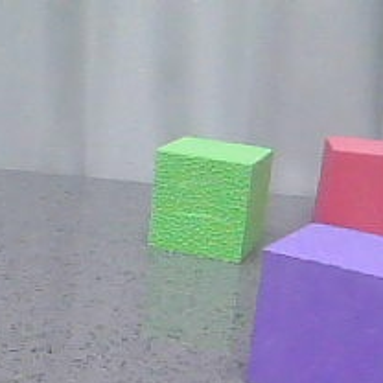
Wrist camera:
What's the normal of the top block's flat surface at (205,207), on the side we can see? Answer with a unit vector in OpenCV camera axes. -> (-0.32, 0.20, -0.93)
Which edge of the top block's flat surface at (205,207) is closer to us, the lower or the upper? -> upper
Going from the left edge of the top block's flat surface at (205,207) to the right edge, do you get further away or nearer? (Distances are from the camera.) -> nearer
